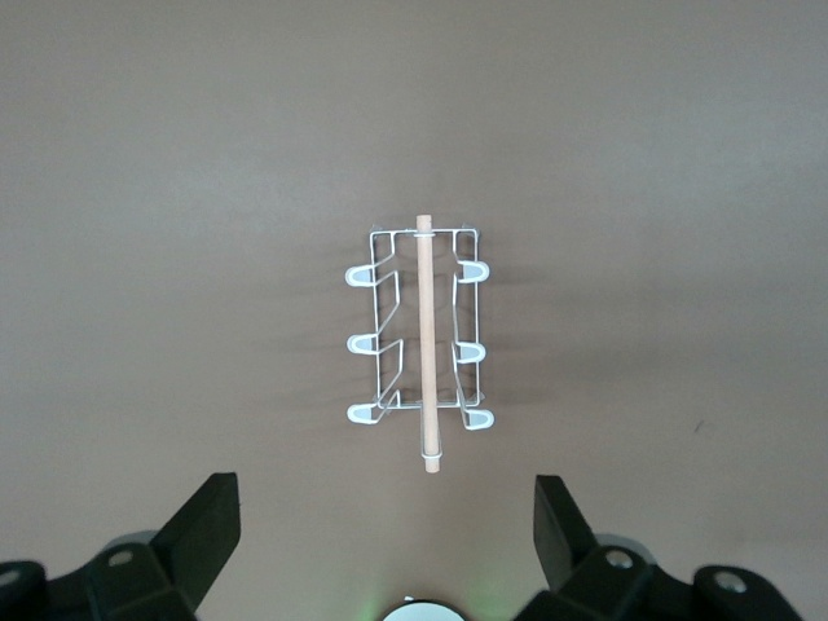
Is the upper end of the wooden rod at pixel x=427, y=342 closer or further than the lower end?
closer
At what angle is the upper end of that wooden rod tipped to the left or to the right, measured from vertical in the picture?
to the left by 2 degrees
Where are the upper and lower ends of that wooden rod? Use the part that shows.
x=424, y=215 and x=431, y=472
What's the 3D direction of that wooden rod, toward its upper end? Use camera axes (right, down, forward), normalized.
(-0.03, -0.99, -0.16)
